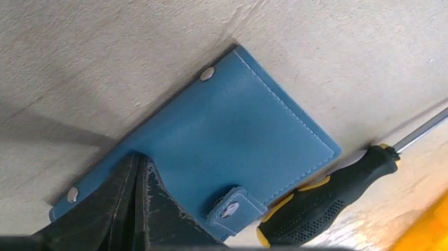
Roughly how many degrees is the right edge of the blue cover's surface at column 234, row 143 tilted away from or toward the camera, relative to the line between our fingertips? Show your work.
Normal (right, down, forward): [0.30, 0.57, -0.77]
Line between the fingertips: [0.98, 0.00, 0.18]
Result: Away from the camera by 9°.

